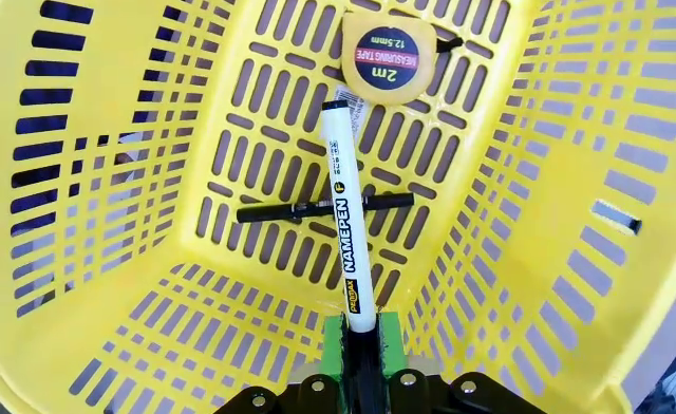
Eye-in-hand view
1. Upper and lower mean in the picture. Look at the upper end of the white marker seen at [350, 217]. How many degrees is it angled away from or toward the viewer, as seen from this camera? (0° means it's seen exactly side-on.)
17 deg toward
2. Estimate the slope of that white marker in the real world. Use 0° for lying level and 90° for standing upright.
1 deg
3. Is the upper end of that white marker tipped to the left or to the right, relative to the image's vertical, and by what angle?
7 deg left
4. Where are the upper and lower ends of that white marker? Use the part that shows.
[335, 101] and [363, 332]
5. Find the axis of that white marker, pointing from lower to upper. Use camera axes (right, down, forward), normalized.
(-0.12, -0.96, -0.23)
